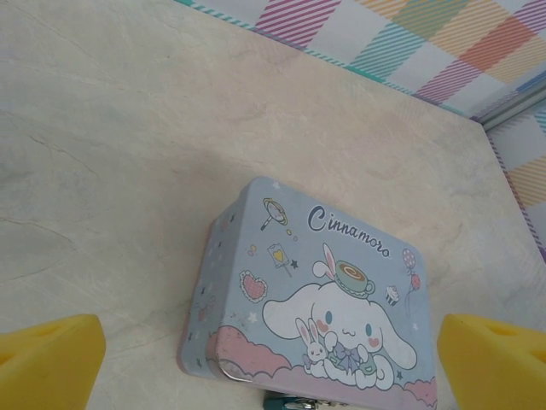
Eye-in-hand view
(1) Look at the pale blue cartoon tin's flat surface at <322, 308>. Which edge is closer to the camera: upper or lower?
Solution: Lower.
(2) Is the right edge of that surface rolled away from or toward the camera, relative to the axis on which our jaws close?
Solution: Away.
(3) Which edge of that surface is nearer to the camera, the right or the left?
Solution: Left.
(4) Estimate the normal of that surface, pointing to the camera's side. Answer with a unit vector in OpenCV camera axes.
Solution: x=0.52, y=-0.39, z=-0.76
